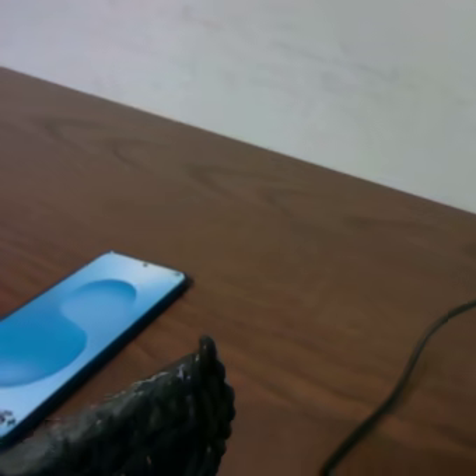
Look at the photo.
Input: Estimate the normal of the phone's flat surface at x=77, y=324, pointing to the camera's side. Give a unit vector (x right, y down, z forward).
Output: [-0.04, -0.82, -0.57]
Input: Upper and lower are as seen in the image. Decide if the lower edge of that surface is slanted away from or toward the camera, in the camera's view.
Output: Toward the camera
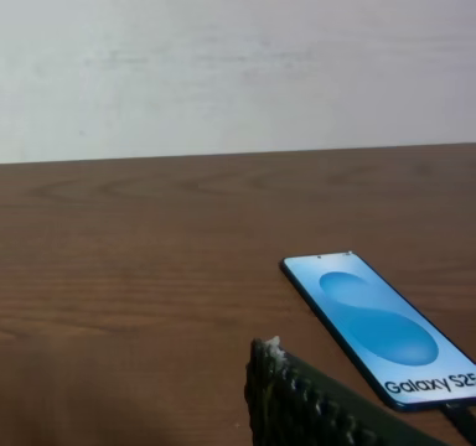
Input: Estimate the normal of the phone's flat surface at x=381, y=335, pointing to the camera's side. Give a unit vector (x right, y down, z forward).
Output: [0.13, -0.84, -0.53]
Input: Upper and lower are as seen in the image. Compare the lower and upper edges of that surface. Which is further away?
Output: The upper edge
